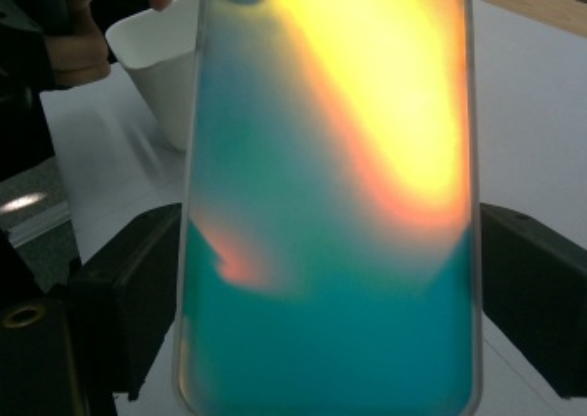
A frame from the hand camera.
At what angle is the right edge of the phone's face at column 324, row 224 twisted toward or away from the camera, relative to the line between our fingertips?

0 deg

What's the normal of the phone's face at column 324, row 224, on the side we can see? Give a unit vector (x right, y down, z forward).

[0.00, -0.11, -0.99]

